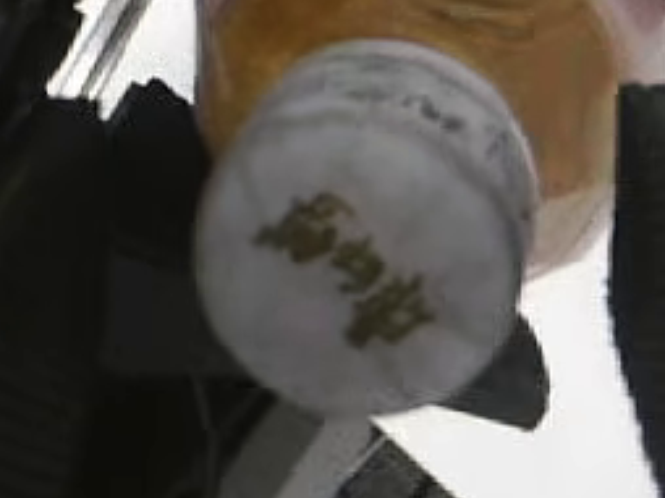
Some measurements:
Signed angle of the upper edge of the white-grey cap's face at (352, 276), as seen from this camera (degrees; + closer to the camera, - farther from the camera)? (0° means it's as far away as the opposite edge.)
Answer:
23
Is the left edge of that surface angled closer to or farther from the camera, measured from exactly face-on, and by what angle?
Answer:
10 degrees farther.
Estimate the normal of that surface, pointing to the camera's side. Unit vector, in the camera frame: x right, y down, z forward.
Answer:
(-0.17, 0.37, -0.91)
